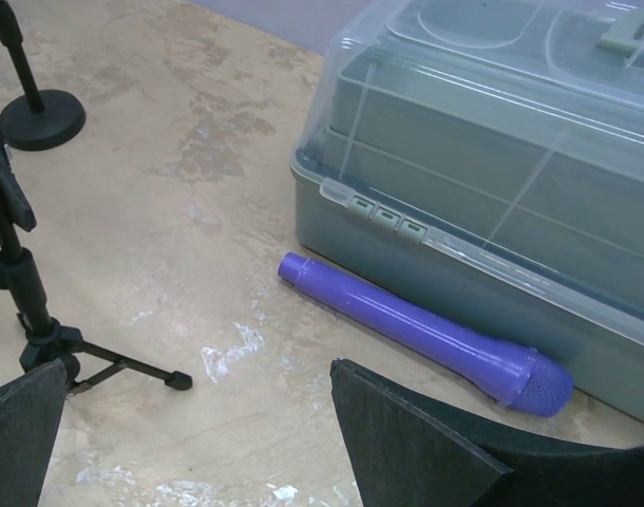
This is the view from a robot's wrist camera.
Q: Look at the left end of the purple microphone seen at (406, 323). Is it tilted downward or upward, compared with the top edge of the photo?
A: Up.
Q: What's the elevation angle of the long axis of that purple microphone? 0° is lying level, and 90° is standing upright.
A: 4°.
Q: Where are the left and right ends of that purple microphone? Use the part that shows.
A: (282, 261) and (566, 403)
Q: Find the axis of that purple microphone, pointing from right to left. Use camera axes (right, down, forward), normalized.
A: [-0.87, -0.42, 0.24]
